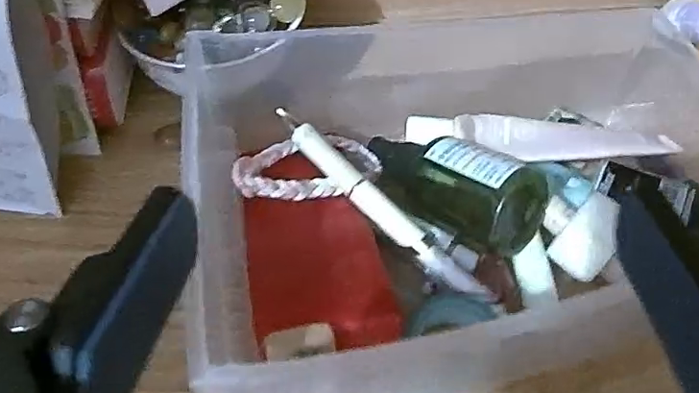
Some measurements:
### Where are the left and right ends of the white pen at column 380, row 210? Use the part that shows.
column 276, row 108 and column 488, row 306

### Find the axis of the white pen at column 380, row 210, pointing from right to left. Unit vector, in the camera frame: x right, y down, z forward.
[-0.70, -0.68, 0.20]

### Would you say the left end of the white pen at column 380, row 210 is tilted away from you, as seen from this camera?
yes

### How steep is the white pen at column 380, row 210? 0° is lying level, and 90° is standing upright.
14°

